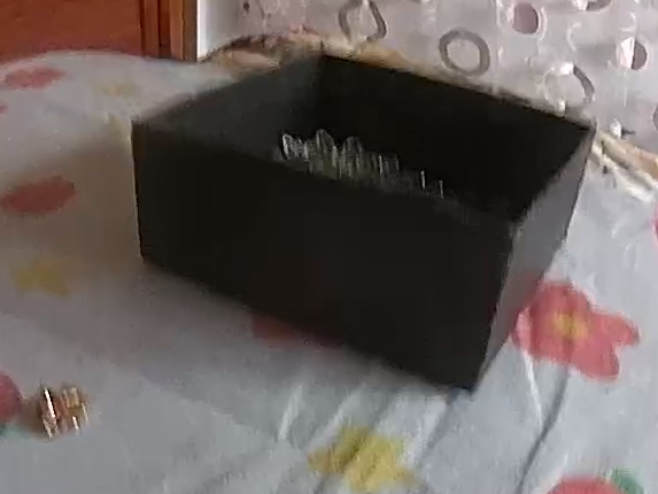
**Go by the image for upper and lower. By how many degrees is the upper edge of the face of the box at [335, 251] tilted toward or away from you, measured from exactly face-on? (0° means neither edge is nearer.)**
28 deg toward me

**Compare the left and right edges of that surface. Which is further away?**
the left edge

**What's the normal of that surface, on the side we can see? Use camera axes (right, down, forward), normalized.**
[-0.48, 0.41, -0.78]

